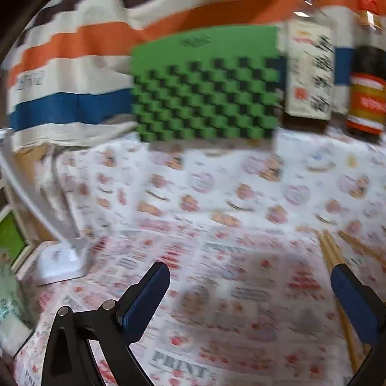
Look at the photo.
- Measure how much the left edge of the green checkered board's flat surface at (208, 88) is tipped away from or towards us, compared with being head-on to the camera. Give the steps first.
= Normal (right, down, forward): (-0.32, 0.52, -0.79)
Result: Away by 16°.
